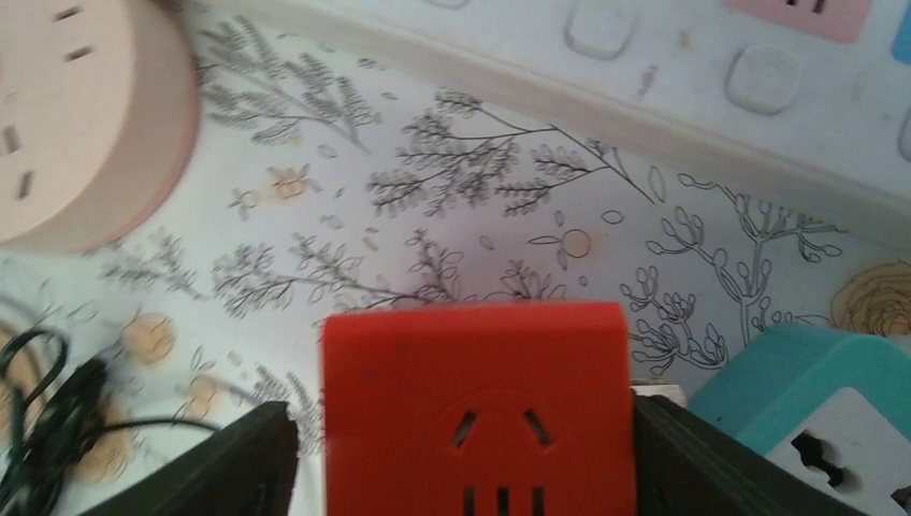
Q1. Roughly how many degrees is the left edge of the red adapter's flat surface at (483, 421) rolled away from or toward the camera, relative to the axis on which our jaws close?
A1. 1 degree toward

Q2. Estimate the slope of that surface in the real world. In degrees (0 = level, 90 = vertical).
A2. 4 degrees

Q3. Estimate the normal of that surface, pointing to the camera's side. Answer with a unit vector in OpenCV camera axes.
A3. [-0.03, -0.08, -1.00]

